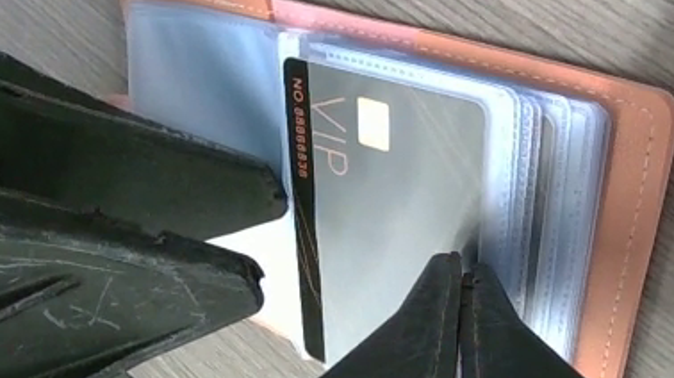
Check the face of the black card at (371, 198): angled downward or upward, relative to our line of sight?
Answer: Down.
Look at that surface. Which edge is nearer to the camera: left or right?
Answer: Right.
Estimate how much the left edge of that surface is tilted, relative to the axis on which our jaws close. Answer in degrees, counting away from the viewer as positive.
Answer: 30
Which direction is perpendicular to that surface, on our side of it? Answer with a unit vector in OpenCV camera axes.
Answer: x=-0.65, y=0.34, z=-0.68
